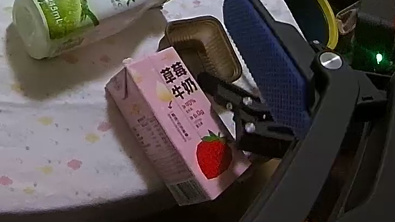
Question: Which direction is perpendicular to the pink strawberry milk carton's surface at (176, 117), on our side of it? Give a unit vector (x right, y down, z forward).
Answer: x=0.51, y=-0.31, z=-0.80

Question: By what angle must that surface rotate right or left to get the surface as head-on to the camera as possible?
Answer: turn it 29° left

